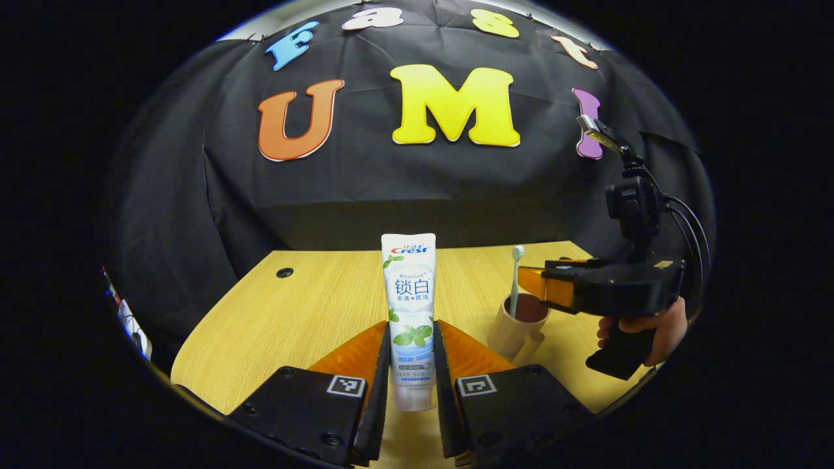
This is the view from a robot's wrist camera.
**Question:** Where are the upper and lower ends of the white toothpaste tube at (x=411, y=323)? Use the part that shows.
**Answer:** (x=409, y=233) and (x=414, y=411)

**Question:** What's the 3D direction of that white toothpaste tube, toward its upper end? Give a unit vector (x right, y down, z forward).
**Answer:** x=-0.02, y=-0.97, z=0.23

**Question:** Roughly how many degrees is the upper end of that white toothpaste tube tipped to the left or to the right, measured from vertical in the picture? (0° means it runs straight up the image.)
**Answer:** left by 2°

